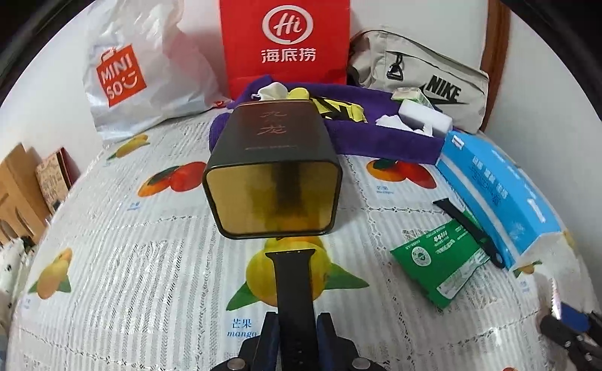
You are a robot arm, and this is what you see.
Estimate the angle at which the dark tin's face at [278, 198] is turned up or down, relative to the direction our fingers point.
down by 41°
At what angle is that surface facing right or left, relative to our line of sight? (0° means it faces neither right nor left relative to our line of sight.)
right by 2°
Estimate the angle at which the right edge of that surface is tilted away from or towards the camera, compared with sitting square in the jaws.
away by 4°
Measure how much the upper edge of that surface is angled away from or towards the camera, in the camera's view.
towards by 40°
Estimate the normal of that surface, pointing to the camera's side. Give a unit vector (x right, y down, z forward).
x=0.09, y=0.60, z=-0.79
